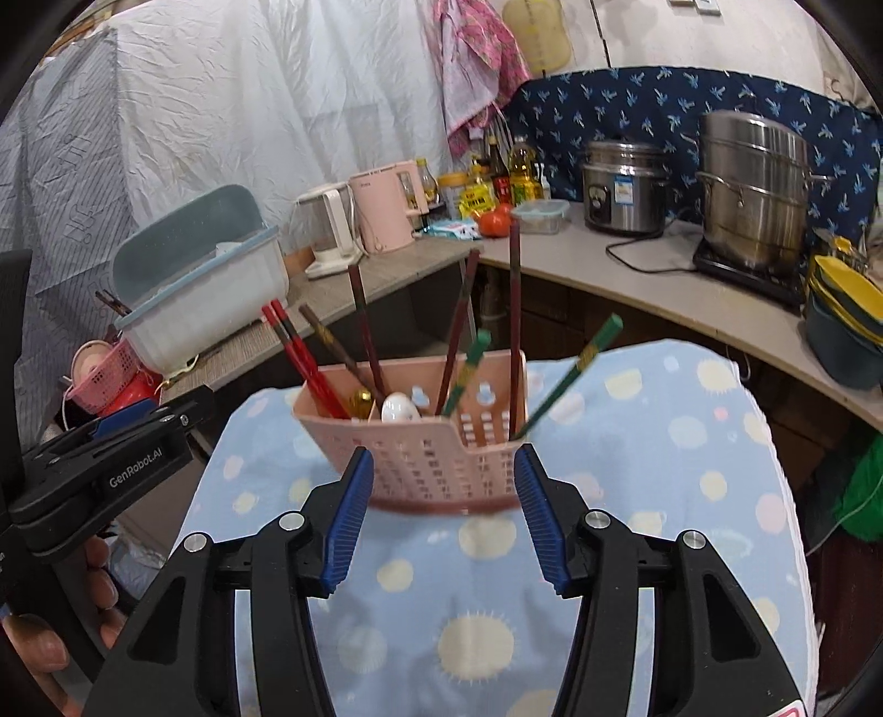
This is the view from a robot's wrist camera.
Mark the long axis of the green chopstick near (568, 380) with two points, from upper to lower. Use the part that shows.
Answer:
(619, 316) and (514, 441)
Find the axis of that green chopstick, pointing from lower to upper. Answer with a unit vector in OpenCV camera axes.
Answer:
(0.28, -0.65, -0.70)
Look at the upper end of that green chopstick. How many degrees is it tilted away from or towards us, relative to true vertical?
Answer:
3 degrees towards
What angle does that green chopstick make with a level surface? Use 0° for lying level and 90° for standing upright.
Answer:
58 degrees
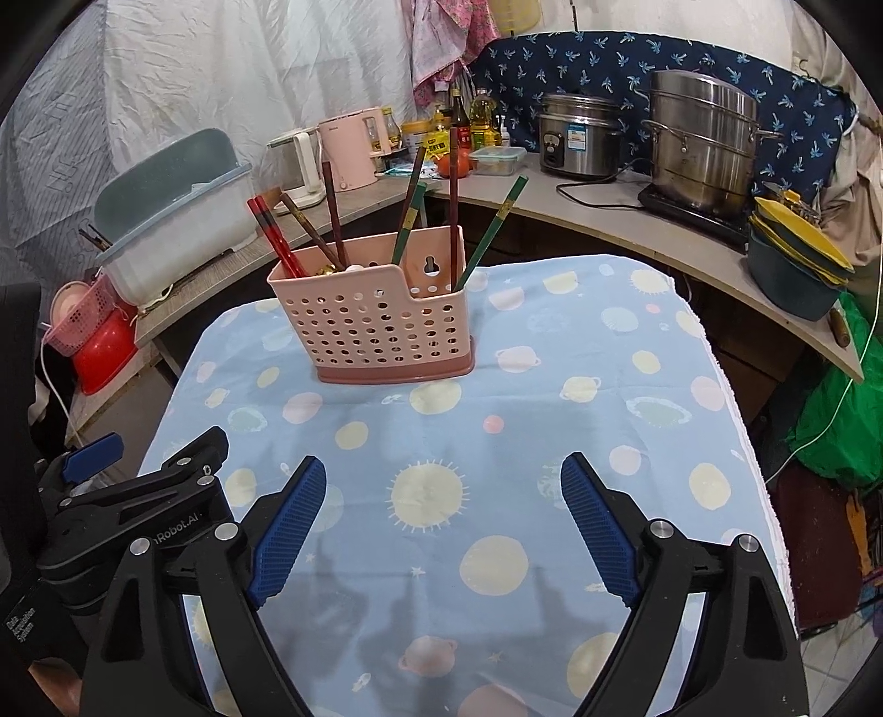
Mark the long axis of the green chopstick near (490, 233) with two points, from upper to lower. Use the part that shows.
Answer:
(524, 176) and (456, 292)
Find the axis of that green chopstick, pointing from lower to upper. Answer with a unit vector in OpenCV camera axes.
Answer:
(0.36, -0.56, -0.75)
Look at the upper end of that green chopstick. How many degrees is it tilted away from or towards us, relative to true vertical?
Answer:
7 degrees towards
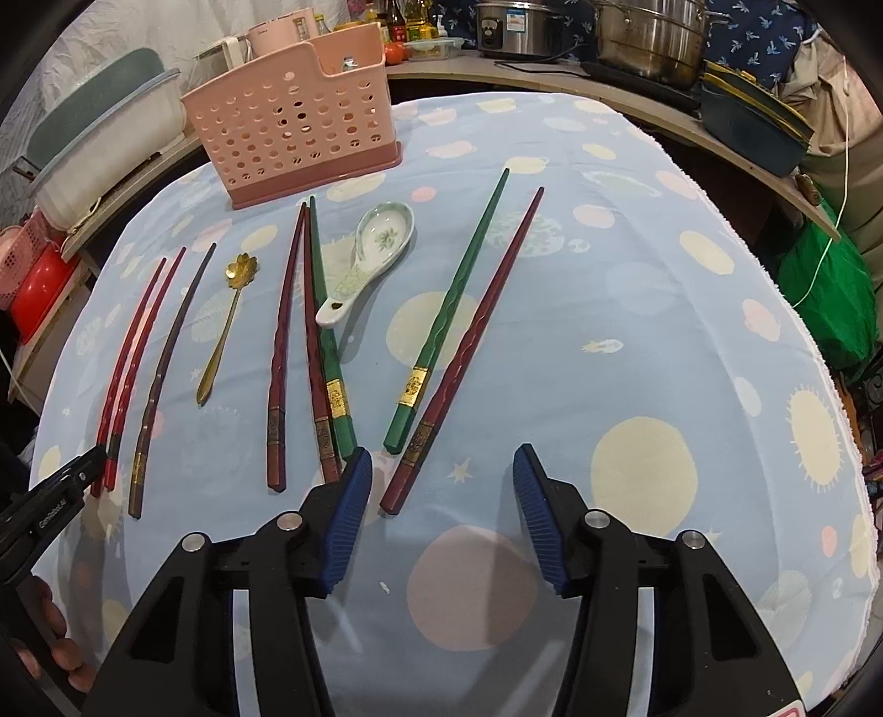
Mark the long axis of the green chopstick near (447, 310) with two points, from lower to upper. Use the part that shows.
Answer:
(389, 453) and (508, 168)
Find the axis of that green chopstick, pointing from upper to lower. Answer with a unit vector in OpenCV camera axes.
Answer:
(-0.31, 0.81, -0.50)
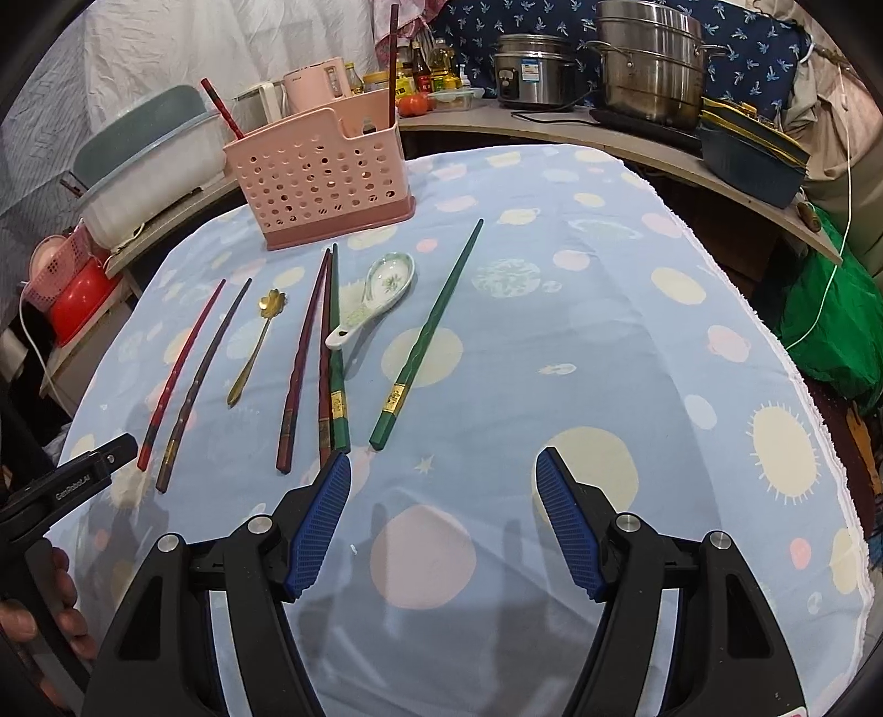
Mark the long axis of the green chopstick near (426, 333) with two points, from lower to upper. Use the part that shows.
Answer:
(373, 449) and (482, 219)
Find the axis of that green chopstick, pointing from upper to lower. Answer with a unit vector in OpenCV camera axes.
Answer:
(-0.30, 0.74, -0.61)
